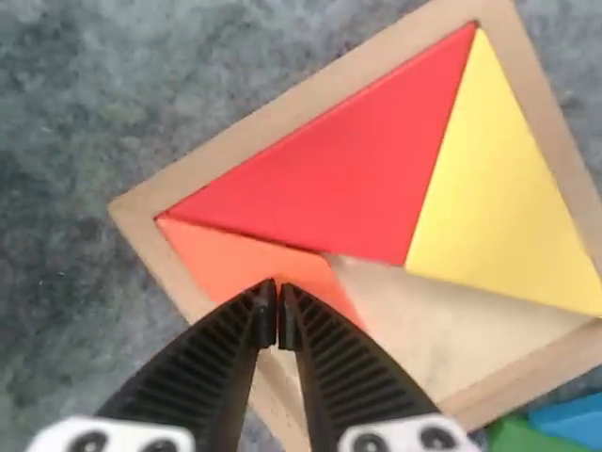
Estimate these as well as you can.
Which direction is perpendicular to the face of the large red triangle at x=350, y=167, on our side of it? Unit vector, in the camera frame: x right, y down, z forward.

(0.01, 0.21, -0.98)

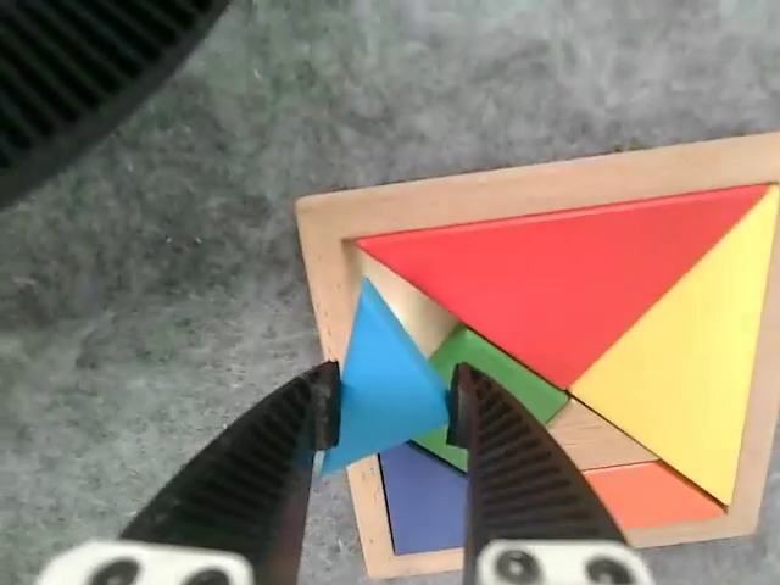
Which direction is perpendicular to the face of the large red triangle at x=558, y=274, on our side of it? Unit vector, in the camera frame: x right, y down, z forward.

(0.01, 0.34, -0.94)

